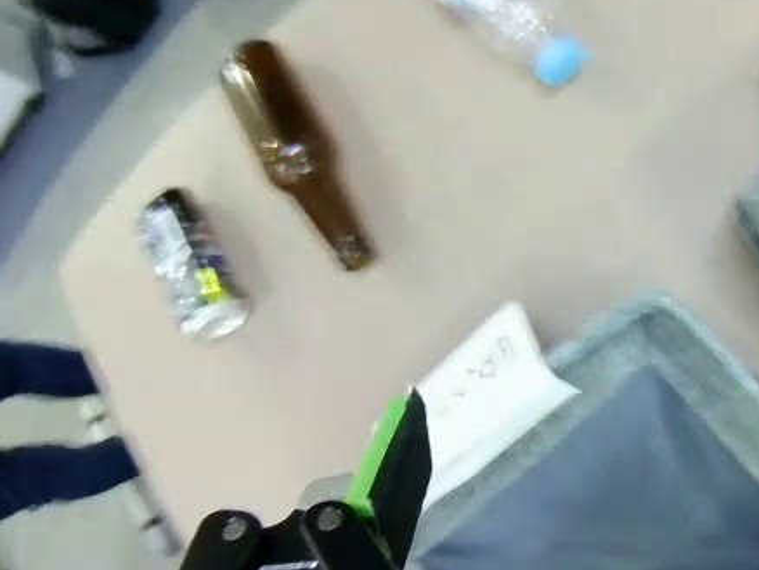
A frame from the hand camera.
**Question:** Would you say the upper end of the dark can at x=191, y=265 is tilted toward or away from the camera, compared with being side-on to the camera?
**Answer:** away from the camera

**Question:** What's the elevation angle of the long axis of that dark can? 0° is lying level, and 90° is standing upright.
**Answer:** 0 degrees

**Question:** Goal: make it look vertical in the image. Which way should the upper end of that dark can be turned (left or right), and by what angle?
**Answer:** turn it right by 24 degrees

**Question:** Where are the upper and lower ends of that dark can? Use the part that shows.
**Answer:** x=161, y=193 and x=225, y=336

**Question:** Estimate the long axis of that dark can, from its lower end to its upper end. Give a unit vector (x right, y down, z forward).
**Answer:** x=-0.51, y=-0.81, z=0.30

